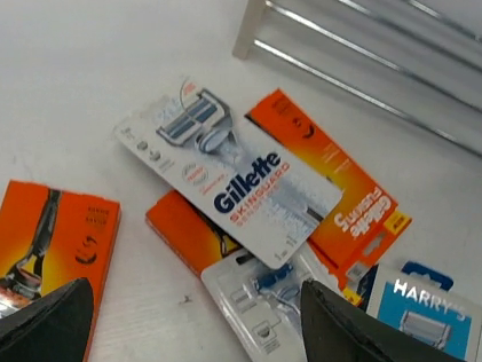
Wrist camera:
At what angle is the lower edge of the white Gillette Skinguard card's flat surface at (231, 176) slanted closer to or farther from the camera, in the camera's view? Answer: 32 degrees closer to the camera
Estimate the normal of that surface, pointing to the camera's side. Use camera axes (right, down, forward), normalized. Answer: (0.15, -0.52, -0.84)
